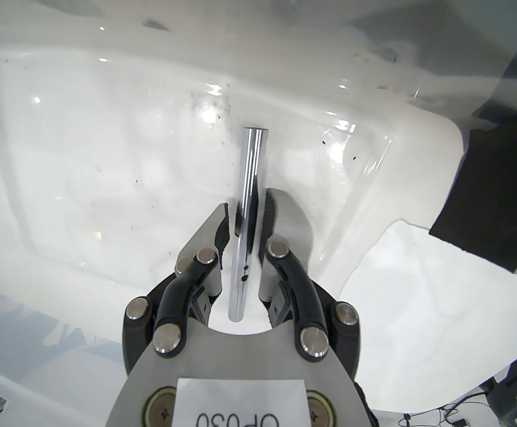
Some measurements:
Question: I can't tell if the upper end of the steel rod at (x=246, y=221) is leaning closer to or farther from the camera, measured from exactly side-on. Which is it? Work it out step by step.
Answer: Ends: upper (x=255, y=127); lower (x=235, y=322)
Axis, lower to upper (right, down, forward): [0.11, -0.94, -0.32]
Result: Closer to the camera.

